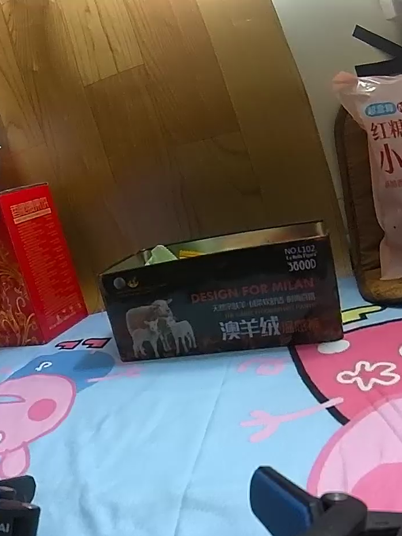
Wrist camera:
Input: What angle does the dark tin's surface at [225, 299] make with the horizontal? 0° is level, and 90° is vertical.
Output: 86°
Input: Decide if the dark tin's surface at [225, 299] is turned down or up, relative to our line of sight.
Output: down
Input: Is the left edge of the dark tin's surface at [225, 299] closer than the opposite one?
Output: no
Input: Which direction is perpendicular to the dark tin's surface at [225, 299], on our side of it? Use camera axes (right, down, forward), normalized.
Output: (-0.22, 0.21, -0.95)
